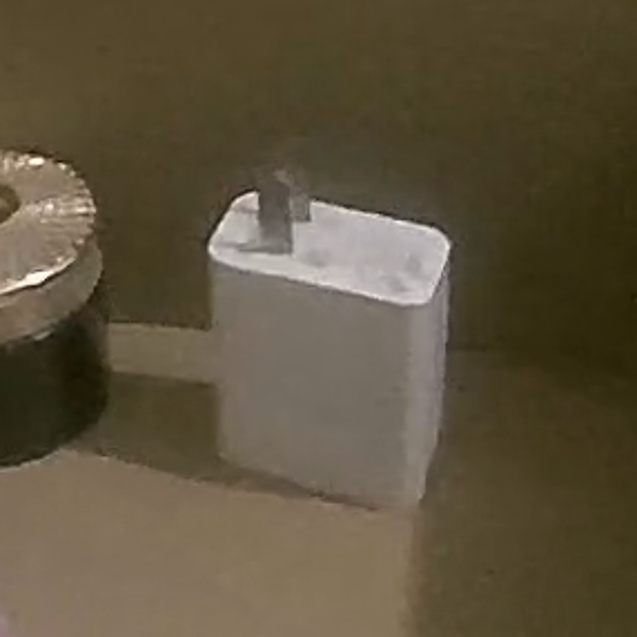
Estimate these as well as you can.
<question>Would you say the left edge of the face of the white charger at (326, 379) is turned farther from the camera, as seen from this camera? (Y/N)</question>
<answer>Y</answer>
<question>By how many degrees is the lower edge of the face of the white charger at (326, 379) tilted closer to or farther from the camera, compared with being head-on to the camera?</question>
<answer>farther from the camera by 36°</answer>
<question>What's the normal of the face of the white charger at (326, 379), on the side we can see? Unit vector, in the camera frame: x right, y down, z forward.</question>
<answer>[-0.25, 0.54, -0.80]</answer>
